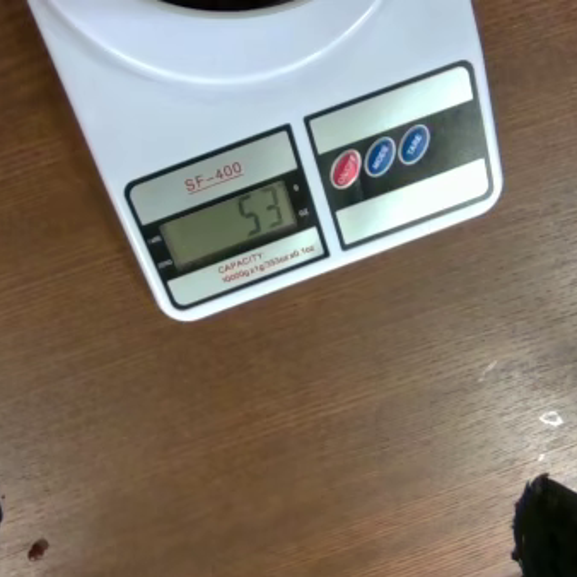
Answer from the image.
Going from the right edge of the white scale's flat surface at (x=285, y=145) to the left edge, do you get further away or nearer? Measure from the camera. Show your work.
Normal (right, down, forward): [0.17, 0.32, -0.93]
Result: Nearer
